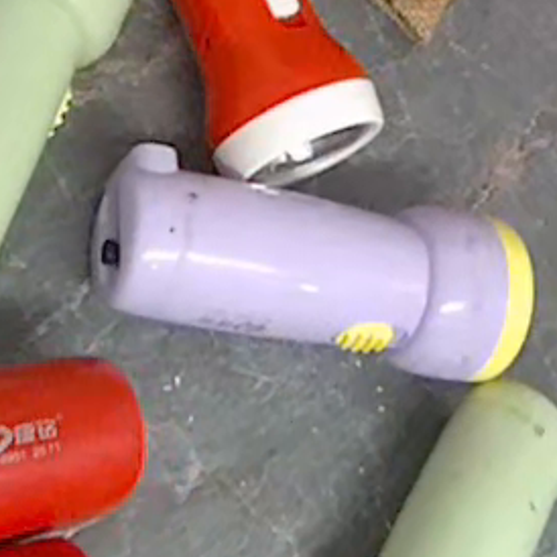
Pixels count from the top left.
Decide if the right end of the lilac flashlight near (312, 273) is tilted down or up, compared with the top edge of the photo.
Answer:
Down.
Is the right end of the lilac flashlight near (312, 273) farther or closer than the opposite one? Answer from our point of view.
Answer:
Farther.
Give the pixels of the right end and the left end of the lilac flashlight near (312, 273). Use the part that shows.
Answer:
(530, 318) and (93, 228)
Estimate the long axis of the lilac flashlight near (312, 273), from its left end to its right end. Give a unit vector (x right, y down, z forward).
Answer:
(0.87, 0.17, 0.46)
